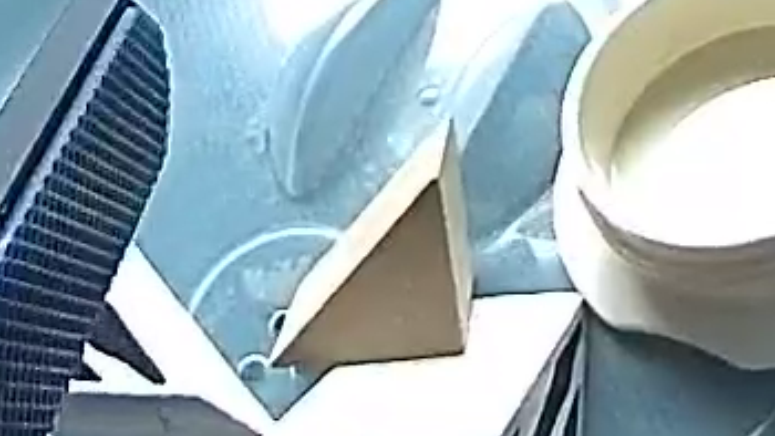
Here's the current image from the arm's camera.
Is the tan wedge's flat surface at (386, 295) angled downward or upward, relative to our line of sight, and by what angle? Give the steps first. Normal (right, down, forward): (-0.02, 0.41, -0.91)
Result: Down by 28 deg.
